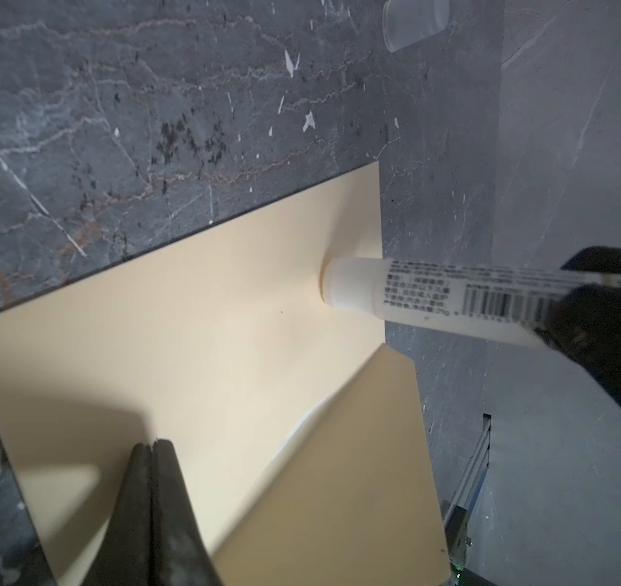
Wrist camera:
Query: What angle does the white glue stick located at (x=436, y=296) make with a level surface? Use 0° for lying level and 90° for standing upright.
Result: 83°
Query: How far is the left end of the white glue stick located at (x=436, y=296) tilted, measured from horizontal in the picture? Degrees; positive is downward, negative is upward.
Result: -8
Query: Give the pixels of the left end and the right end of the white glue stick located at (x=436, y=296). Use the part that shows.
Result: (x=322, y=280) and (x=613, y=322)
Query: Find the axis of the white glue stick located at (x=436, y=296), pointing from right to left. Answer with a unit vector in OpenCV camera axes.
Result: (-0.91, -0.16, 0.37)
